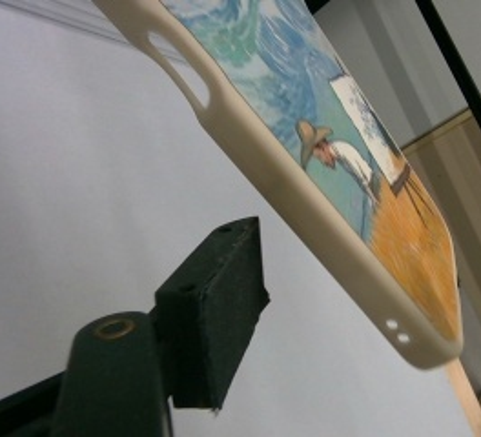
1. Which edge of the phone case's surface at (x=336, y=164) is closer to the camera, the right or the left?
Left
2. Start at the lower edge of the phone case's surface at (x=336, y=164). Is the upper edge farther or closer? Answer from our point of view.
Farther
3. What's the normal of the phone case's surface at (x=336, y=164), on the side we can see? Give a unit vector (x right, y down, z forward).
[0.60, -0.44, -0.67]
